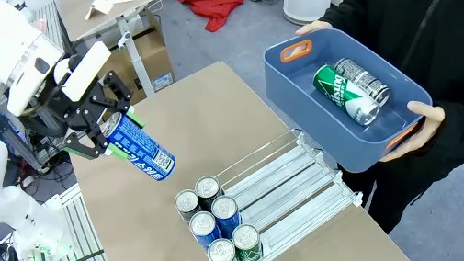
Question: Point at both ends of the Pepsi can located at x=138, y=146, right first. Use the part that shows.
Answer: x=170, y=173 and x=106, y=118

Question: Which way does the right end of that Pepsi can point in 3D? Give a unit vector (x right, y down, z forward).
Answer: (0.54, 0.63, 0.57)

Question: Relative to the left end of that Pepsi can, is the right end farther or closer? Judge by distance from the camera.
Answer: farther

